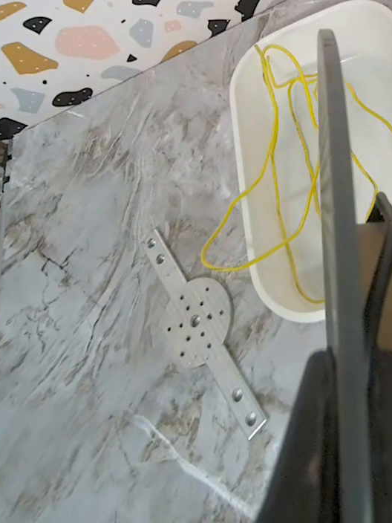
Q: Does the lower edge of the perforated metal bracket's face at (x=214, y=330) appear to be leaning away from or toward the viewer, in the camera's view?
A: toward
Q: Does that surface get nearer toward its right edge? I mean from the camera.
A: yes
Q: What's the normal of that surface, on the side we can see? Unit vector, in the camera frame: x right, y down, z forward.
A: x=-0.55, y=-0.24, z=-0.80
